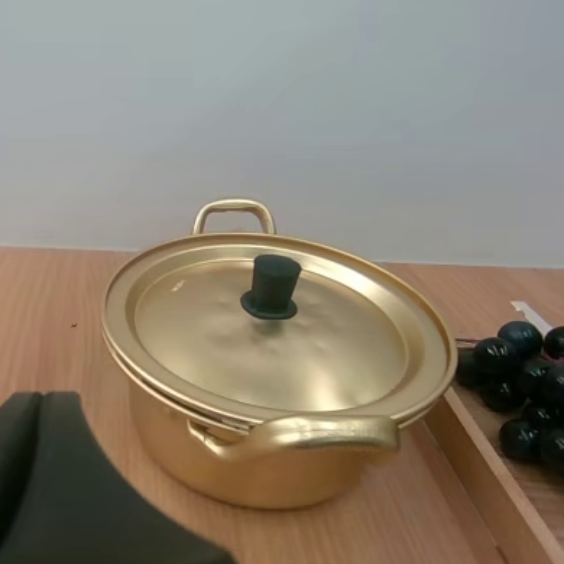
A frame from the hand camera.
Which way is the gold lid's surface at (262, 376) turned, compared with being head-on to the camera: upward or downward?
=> Up.
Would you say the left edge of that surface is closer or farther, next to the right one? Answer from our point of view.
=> Closer.
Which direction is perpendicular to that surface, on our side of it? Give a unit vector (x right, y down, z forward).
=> [0.16, -0.87, -0.47]
